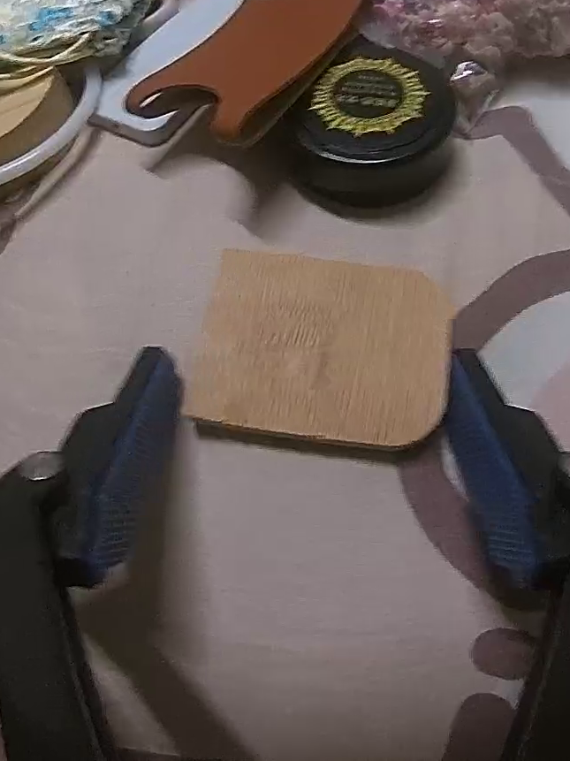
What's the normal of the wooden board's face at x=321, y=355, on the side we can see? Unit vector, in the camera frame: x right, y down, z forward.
[-0.13, -0.27, -0.95]
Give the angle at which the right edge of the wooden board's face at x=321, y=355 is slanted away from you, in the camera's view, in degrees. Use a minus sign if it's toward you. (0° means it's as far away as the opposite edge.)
-5
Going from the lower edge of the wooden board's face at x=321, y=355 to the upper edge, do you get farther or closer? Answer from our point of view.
farther
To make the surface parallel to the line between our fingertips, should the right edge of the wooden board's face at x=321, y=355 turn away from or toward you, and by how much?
turn it away from me by 6°
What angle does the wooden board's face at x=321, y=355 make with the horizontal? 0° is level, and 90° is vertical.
2°
